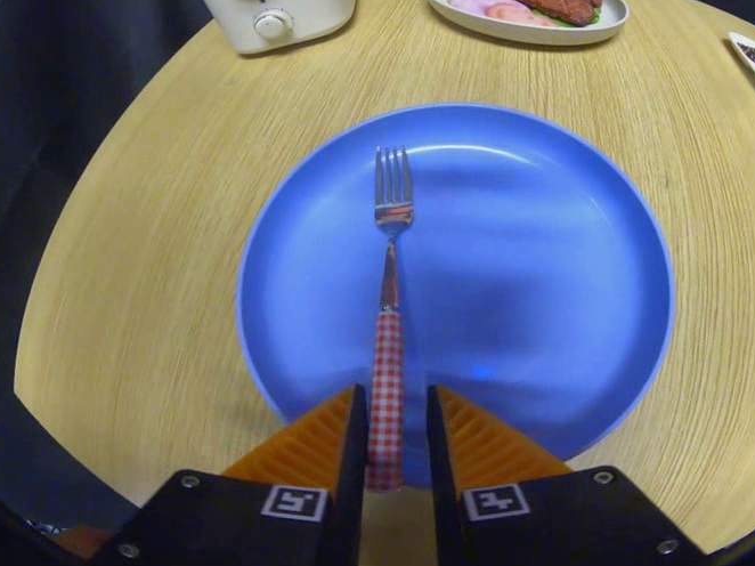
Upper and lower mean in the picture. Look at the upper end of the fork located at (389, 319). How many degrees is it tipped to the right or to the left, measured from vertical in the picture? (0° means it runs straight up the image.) 2 deg right
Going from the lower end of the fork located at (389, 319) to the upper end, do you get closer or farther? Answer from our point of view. farther
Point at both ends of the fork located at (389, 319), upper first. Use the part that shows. (396, 146) and (383, 490)
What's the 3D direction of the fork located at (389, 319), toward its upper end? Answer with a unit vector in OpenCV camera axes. [0.05, -0.85, 0.52]
